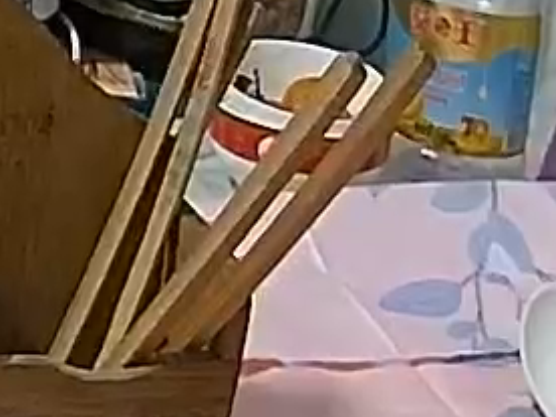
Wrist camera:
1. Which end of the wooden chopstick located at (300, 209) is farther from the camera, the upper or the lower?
lower
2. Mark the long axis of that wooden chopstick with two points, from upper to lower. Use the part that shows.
(433, 56) and (158, 354)
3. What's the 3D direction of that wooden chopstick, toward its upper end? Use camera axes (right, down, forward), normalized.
[0.59, -0.59, -0.56]
